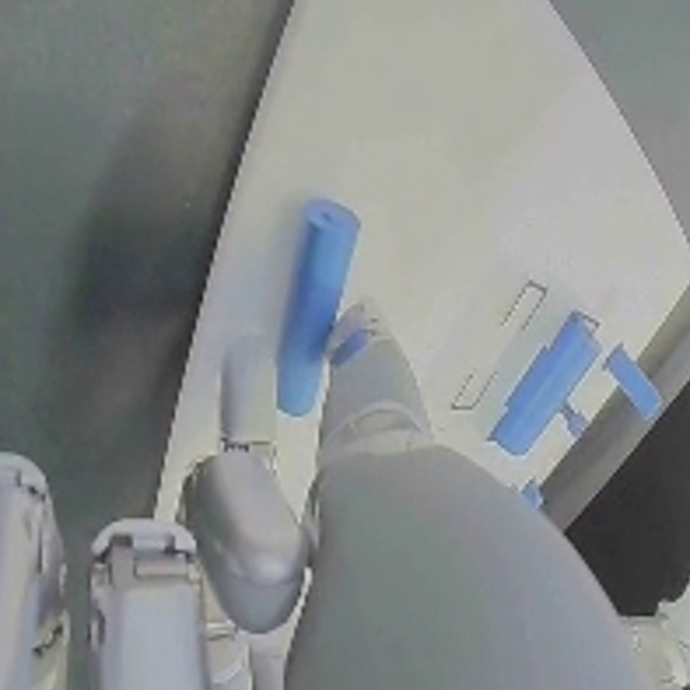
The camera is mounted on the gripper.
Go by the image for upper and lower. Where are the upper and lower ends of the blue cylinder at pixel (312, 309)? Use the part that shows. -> (337, 203) and (288, 413)
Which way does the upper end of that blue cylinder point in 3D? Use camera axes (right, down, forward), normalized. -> x=0.28, y=-0.79, z=-0.54
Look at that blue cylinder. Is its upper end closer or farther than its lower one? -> closer
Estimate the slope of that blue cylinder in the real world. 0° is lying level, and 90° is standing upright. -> 2°
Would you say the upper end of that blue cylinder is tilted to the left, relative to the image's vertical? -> no
